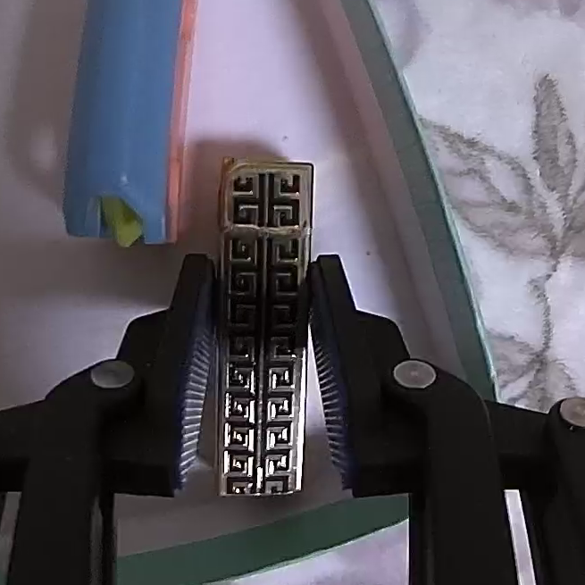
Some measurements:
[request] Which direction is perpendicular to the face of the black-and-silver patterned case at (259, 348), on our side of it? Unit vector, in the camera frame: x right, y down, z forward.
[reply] x=0.10, y=0.11, z=-0.99
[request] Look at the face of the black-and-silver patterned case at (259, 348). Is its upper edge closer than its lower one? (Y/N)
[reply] Y
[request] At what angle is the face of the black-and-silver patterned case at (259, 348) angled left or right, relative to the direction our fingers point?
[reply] 2° right
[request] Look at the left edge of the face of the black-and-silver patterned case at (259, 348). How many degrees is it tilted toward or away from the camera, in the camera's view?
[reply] 3° toward the camera
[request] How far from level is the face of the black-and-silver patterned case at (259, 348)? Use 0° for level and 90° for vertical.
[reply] 3°
